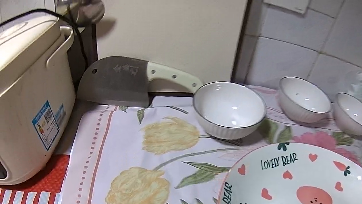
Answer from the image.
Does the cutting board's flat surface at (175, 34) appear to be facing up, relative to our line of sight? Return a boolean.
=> false
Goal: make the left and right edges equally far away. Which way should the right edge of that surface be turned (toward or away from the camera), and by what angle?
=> turn it 5° away from the camera
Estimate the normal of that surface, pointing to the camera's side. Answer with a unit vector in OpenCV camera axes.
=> (-0.05, 0.48, -0.88)
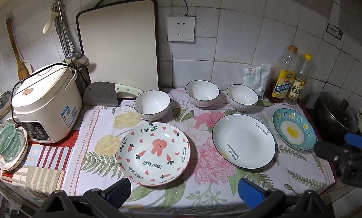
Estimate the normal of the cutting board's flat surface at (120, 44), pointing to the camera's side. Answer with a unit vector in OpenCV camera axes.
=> (0.01, 0.57, -0.82)
